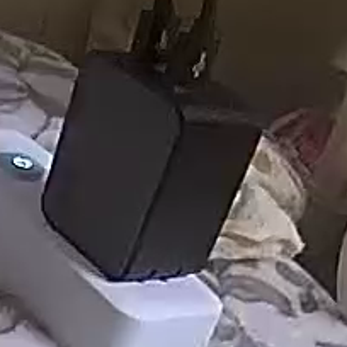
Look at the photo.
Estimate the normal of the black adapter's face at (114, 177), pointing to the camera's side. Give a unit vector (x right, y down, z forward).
x=-0.63, y=0.09, z=-0.77

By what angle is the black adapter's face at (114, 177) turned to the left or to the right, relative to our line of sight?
42° to the left.

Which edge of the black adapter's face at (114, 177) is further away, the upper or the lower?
The lower edge.

